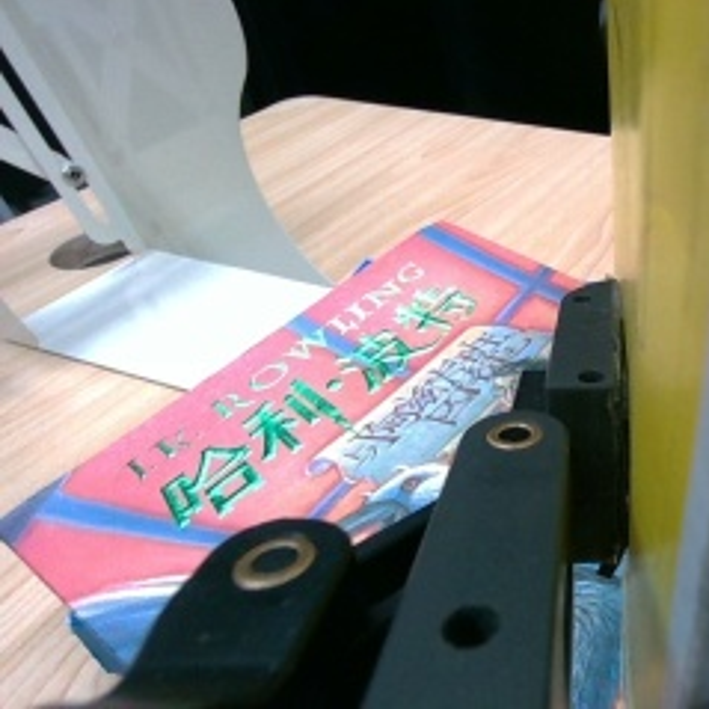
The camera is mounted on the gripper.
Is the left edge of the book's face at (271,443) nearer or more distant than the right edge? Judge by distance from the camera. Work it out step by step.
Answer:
Normal (right, down, forward): (-0.28, -0.70, -0.65)
Result: more distant
